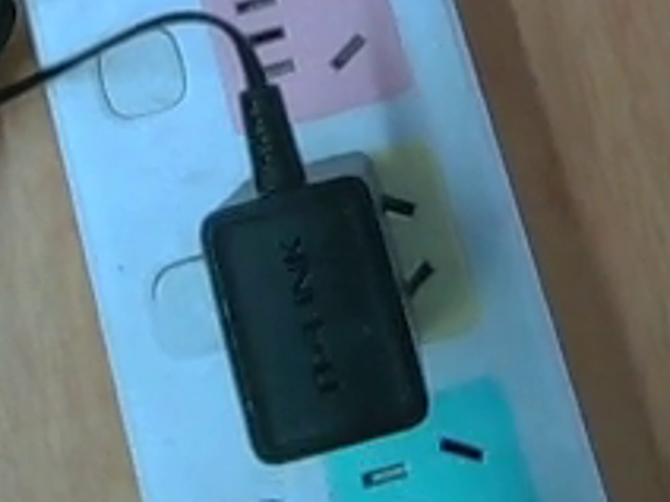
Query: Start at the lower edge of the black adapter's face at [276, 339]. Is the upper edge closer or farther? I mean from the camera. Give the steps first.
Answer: Normal (right, down, forward): [-0.02, 0.14, -0.99]
Result: Closer
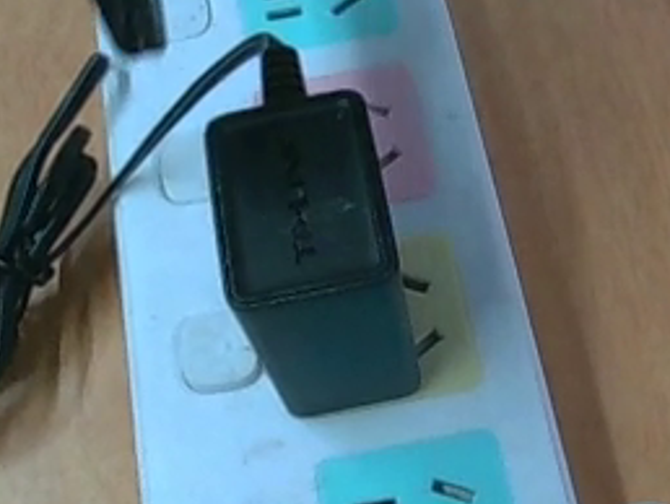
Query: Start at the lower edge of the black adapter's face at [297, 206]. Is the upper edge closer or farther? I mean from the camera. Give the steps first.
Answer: Normal (right, down, forward): [-0.10, -0.45, -0.89]
Result: Farther
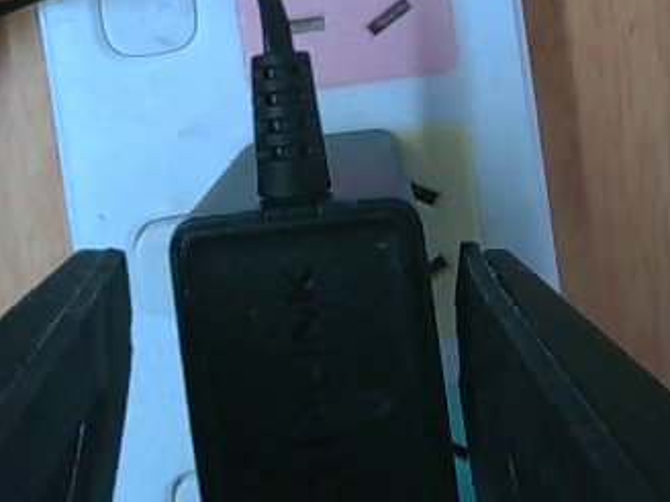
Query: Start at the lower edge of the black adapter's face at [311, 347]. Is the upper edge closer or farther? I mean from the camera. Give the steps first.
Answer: Normal (right, down, forward): [0.01, 0.30, -0.95]
Result: Closer
